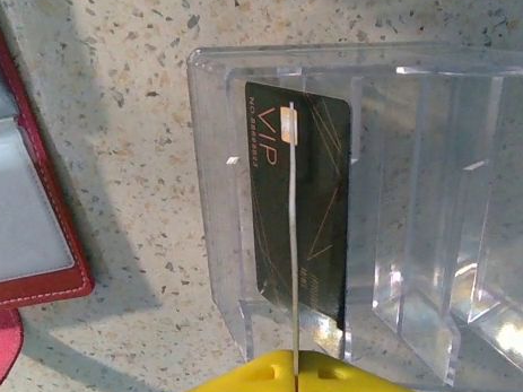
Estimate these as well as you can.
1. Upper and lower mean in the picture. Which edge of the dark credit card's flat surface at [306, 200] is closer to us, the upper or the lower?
Upper
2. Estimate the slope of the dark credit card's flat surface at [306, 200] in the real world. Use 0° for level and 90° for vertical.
41°
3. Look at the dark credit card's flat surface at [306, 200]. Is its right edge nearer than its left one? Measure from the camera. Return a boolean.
True
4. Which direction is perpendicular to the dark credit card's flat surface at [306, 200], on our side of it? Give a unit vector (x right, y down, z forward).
[-0.67, 0.33, -0.66]
